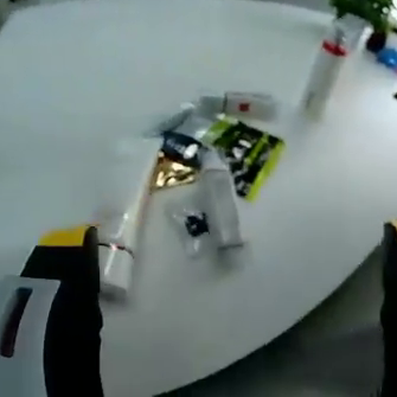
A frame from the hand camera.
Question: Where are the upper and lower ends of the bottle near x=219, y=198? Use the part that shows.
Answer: x=211, y=148 and x=228, y=248

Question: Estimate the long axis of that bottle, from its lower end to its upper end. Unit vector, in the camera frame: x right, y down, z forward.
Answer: x=-0.08, y=-0.83, z=0.56

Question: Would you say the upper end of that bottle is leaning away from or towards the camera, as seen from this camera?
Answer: away

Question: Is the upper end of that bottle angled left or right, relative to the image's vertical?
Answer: left

